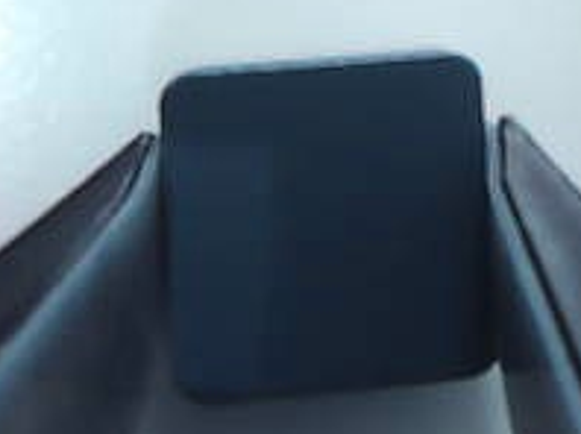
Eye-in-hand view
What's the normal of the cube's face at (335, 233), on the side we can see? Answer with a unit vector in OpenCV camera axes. (-0.07, 0.16, -0.99)
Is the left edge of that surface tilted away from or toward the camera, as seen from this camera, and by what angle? 2 degrees away
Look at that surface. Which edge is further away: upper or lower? lower
